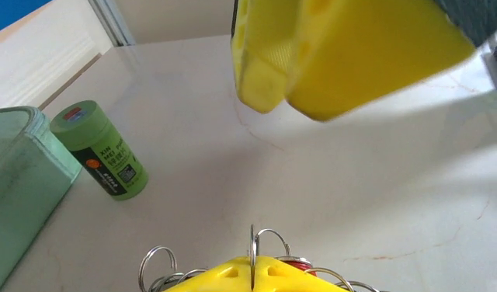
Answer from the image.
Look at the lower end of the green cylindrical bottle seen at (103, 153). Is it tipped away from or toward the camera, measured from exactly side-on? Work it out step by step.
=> Ends: lower (136, 194); upper (67, 108)
Axis, upper to lower (right, down, forward): x=0.29, y=0.74, z=0.61
Result: Away from the camera
